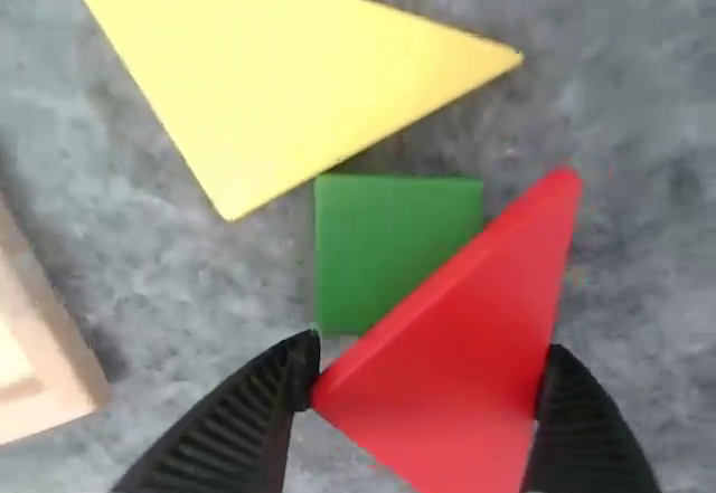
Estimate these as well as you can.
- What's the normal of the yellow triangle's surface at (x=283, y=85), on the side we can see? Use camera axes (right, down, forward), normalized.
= (-0.07, 0.24, -0.97)
